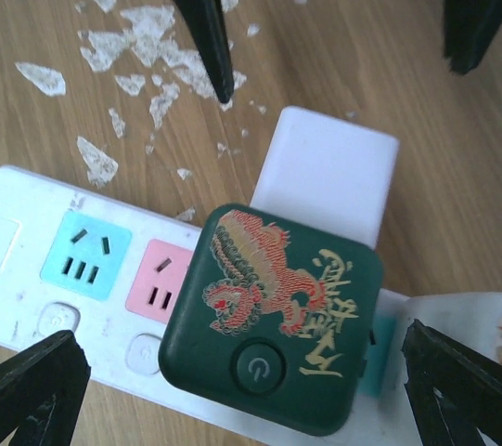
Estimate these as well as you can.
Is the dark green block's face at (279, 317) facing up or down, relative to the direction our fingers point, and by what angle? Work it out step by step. Normal (right, down, forward): [0.03, -0.22, -0.97]
Fingers: [-0.02, -0.44, 0.90]
Result: up by 39 deg
